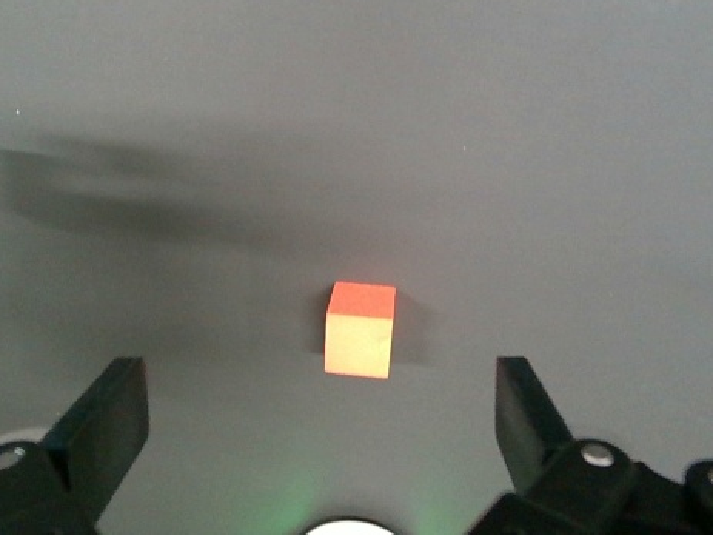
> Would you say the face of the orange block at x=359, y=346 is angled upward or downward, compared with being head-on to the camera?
down
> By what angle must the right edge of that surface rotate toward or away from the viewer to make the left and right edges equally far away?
turn it away from the viewer by 4 degrees
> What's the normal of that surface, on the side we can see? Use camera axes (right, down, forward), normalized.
x=-0.07, y=0.42, z=-0.90
